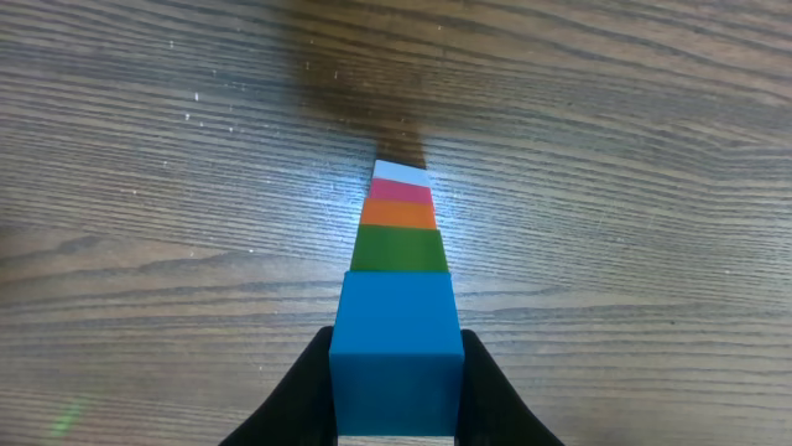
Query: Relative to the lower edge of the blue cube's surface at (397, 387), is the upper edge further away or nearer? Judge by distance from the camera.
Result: Nearer.
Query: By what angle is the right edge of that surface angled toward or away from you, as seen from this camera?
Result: 0 degrees.
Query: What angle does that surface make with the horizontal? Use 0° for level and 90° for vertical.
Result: 10 degrees.
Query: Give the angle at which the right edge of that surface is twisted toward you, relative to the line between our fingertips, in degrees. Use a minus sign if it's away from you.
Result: -1
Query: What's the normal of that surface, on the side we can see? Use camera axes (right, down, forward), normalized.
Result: (0.00, 0.24, -0.97)
